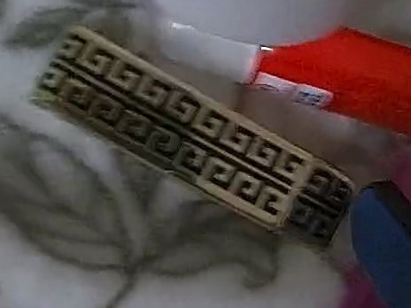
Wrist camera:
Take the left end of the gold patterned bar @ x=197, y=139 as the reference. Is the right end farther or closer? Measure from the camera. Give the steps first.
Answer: Ends: right x=343, y=217; left x=51, y=56
Axis, left to right (right, down, forward): [0.86, 0.48, 0.18]
Result: farther
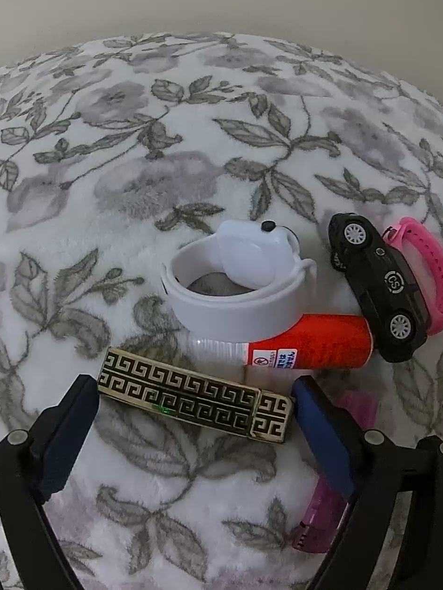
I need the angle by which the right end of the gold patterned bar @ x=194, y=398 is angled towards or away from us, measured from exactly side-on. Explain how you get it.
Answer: Ends: right x=289, y=421; left x=101, y=368
Axis, left to right (right, down, forward): [0.97, 0.25, -0.04]
Result: 2° towards
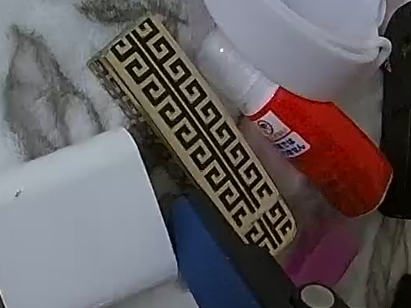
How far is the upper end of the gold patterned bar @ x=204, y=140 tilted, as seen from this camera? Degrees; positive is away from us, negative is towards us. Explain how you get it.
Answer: Ends: upper x=120, y=32; lower x=282, y=251
Axis, lower to upper (right, down, forward): [-0.59, -0.76, -0.27]
Result: -16
